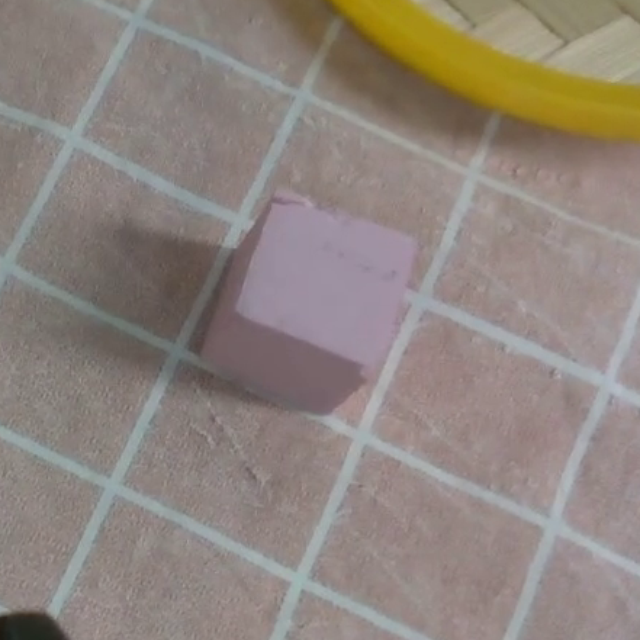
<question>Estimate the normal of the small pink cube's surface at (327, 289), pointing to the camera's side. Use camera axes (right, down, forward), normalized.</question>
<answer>[0.33, -0.38, -0.87]</answer>
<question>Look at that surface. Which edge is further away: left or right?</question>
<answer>the right edge</answer>
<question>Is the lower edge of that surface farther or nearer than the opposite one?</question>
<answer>nearer</answer>
